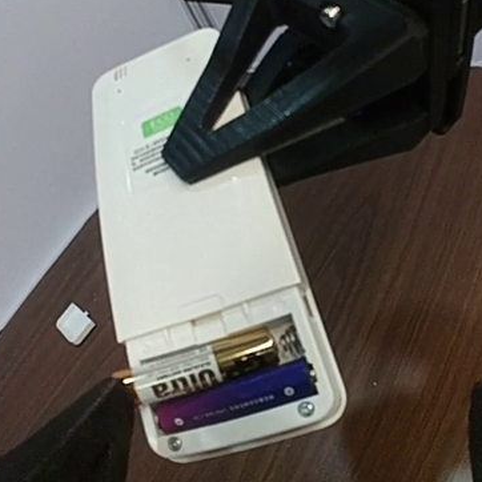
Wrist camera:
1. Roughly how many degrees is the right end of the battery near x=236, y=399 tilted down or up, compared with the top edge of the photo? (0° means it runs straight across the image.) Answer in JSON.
{"direction": "up", "degrees": 17}
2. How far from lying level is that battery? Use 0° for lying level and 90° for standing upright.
3°
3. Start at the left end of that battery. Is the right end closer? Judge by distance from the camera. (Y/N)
Y
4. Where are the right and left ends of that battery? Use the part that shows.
x=314, y=373 and x=157, y=421
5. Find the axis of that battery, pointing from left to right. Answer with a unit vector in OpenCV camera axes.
(0.91, -0.37, -0.20)
